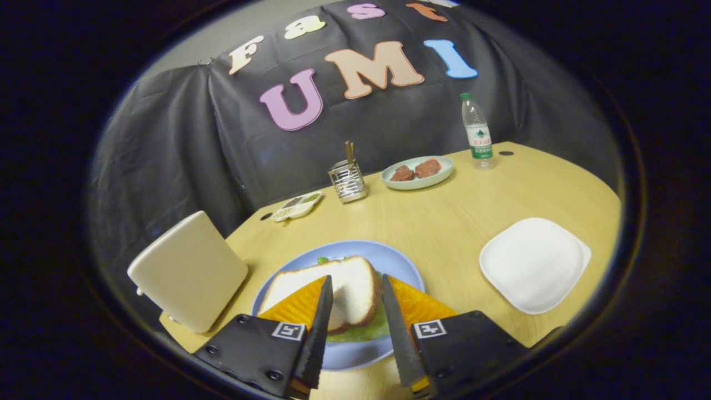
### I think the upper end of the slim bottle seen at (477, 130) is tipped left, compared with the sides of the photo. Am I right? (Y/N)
Y

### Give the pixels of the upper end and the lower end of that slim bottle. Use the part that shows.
(464, 93) and (484, 169)

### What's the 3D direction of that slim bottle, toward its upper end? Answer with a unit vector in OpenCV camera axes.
x=-0.28, y=-0.92, z=-0.29

